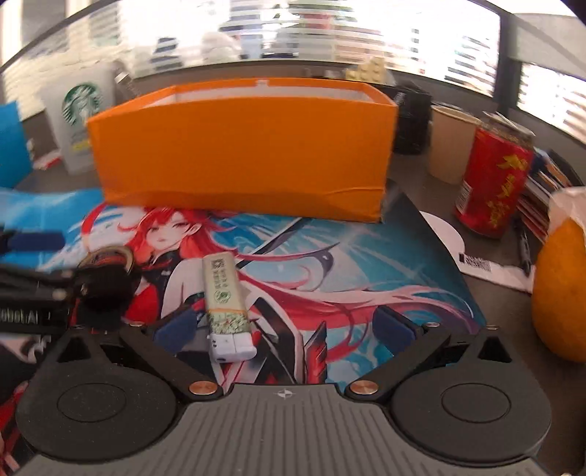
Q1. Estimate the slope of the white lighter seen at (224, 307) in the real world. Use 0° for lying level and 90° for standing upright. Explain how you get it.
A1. Ends: upper (216, 253); lower (234, 362)
Axis, lower to upper (right, down, forward): x=-0.29, y=-0.59, z=0.75
Up: x=0.02, y=-0.79, z=-0.61
Result: 0°.

